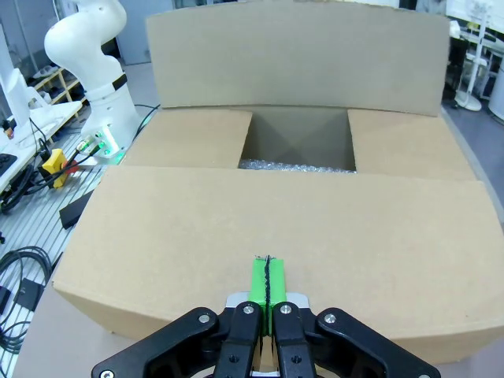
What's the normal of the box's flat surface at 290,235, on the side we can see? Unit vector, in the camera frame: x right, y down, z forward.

x=-0.09, y=-0.64, z=-0.76

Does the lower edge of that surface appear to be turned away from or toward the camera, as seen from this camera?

Toward.

